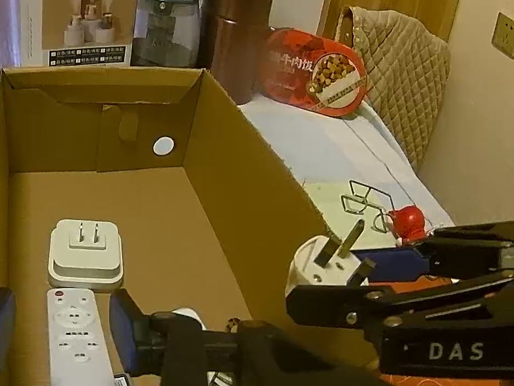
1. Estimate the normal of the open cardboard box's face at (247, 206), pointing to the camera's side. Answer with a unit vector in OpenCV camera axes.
[-0.85, 0.05, -0.53]
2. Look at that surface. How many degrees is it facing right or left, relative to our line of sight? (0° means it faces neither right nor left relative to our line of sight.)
59 degrees left
